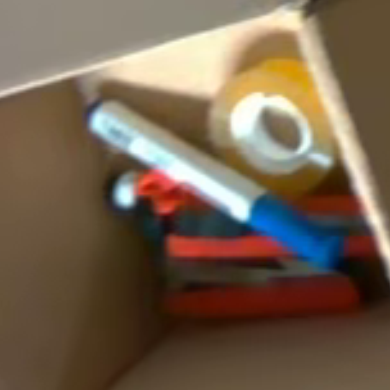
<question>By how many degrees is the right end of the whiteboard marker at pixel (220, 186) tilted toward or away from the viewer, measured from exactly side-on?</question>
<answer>Toward by 35 degrees.</answer>
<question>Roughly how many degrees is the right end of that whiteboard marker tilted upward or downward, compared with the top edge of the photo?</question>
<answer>Down by 31 degrees.</answer>
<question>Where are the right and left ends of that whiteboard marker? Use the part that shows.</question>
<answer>(340, 258) and (90, 108)</answer>
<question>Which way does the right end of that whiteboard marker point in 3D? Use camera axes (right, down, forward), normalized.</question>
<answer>(0.68, 0.45, -0.57)</answer>
